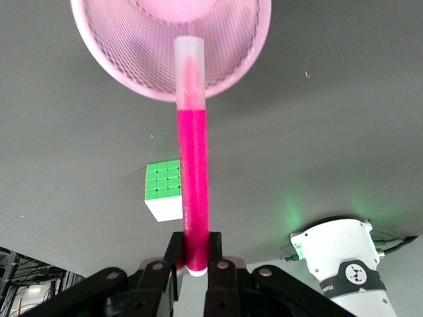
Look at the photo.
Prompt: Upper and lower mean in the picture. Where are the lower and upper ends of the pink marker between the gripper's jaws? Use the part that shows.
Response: x=199, y=275 and x=188, y=36

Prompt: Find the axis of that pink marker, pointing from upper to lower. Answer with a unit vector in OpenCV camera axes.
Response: (0.03, 0.98, 0.22)

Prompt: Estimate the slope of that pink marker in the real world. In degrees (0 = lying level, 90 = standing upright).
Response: 38 degrees

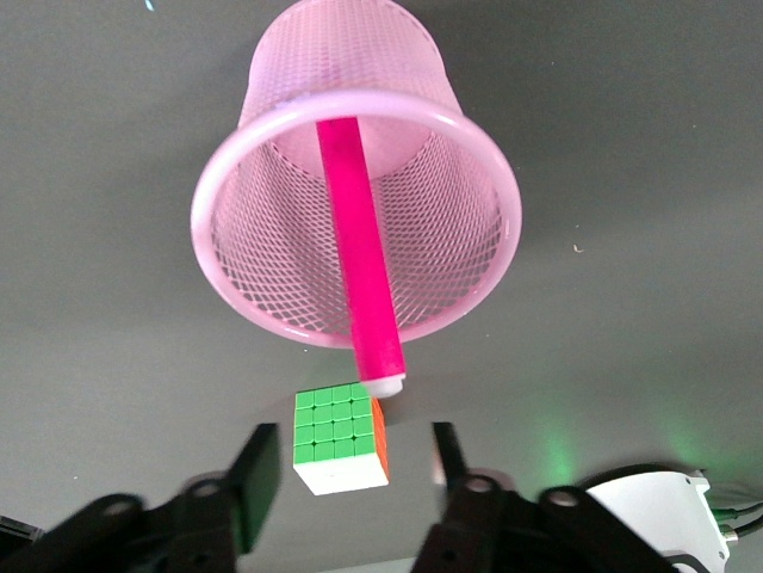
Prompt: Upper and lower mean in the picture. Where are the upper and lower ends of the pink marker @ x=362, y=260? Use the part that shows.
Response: x=339, y=118 and x=385, y=397

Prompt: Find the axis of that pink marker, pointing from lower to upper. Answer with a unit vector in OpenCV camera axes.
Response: (-0.17, -0.96, 0.23)

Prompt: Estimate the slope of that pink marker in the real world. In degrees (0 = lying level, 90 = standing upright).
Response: 59 degrees

